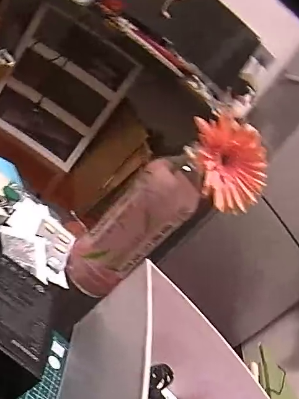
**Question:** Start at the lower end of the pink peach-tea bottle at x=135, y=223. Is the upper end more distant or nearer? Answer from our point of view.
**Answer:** nearer

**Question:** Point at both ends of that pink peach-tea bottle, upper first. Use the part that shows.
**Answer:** x=194, y=162 and x=73, y=284

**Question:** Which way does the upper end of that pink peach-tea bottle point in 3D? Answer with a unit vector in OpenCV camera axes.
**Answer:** (0.70, -0.68, -0.22)

